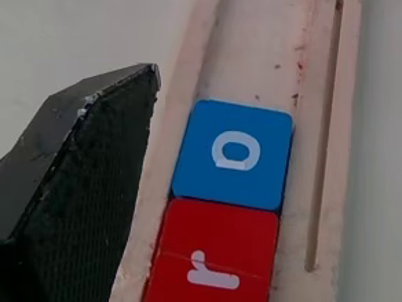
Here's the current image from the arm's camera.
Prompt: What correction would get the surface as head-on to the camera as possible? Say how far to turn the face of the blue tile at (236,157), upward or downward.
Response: Turn it down by 22 degrees.

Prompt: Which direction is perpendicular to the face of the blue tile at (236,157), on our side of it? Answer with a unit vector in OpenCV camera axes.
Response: (-0.02, -0.39, -0.92)

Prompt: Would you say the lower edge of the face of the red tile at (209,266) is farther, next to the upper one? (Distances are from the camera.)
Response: No.

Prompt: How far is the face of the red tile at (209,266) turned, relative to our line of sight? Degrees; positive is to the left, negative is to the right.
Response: 1

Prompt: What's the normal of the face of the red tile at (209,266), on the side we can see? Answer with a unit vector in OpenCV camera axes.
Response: (-0.03, -0.40, -0.92)

